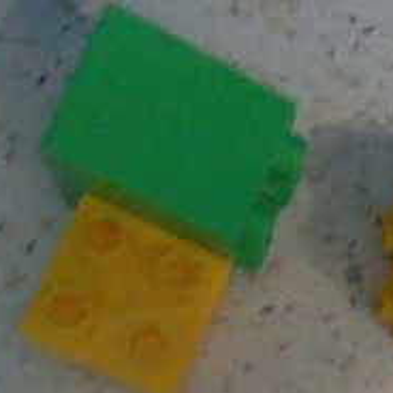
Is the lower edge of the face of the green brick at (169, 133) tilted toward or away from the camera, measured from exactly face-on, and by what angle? 22° toward
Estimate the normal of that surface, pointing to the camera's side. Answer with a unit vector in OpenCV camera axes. x=-0.01, y=-0.32, z=-0.95
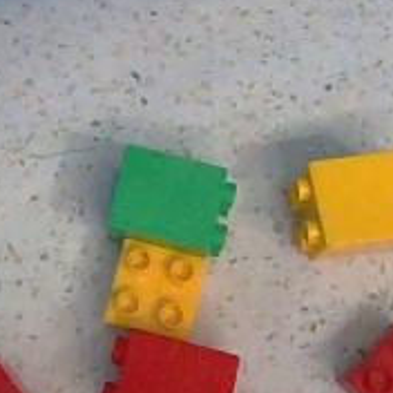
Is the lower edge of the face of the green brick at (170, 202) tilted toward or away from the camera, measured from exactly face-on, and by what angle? 12° toward
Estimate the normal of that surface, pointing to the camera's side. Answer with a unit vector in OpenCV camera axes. x=0.06, y=-0.21, z=-0.98
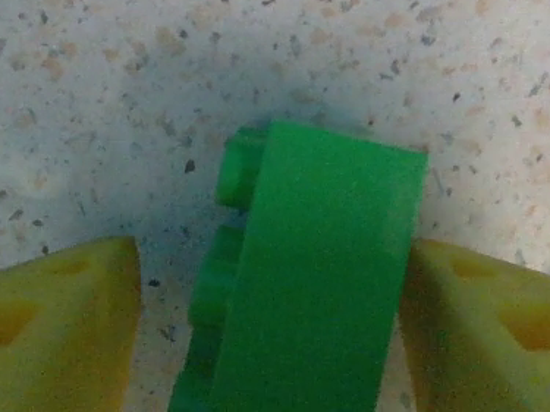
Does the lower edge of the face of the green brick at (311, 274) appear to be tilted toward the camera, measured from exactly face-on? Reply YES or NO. NO
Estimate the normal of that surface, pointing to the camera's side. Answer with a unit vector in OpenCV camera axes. x=0.00, y=0.17, z=-0.98
